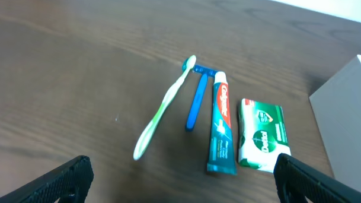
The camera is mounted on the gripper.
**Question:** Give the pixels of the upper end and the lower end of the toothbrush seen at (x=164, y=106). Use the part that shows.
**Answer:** (x=195, y=55) and (x=132, y=158)

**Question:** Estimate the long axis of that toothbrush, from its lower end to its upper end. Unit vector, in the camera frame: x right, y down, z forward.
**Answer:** x=0.39, y=-0.71, z=0.59

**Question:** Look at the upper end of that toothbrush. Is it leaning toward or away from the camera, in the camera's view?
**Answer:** away

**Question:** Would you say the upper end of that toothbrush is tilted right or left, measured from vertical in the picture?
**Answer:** right

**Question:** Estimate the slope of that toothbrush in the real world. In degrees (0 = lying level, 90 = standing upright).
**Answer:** 0°

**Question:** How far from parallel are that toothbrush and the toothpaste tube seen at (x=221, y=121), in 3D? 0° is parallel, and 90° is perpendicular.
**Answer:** 20°

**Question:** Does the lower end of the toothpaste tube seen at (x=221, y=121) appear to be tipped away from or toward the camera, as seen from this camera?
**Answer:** toward

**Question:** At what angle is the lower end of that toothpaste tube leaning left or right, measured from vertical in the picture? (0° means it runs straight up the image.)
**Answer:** 1° right

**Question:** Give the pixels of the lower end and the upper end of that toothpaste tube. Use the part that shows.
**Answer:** (x=222, y=173) and (x=220, y=72)

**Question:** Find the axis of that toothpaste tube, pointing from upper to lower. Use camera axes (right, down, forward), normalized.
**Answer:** x=-0.09, y=0.86, z=-0.50

